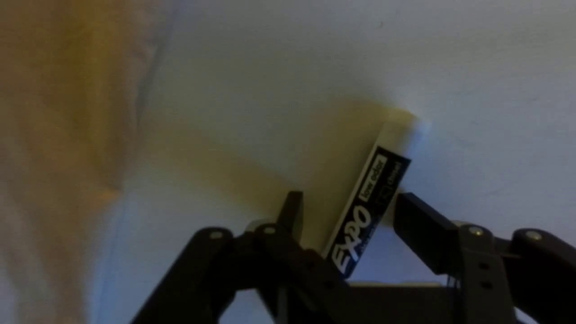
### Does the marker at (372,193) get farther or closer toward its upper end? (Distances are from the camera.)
closer

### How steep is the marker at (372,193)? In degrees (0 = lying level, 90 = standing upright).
2°

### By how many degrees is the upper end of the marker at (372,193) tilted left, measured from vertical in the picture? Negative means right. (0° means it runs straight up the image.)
-26

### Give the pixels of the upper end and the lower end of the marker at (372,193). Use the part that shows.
(411,112) and (334,272)

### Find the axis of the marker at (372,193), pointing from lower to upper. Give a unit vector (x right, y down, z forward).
[0.37, -0.90, -0.21]

